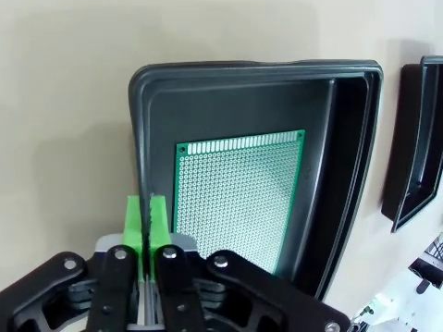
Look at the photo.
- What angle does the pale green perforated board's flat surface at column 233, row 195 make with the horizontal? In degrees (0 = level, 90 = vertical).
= 9°.
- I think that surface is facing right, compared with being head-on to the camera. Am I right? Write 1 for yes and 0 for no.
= 1
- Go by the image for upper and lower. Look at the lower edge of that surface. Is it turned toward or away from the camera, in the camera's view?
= Away from the camera.
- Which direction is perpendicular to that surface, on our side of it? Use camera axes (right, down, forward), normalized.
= [0.38, 0.42, -0.82]
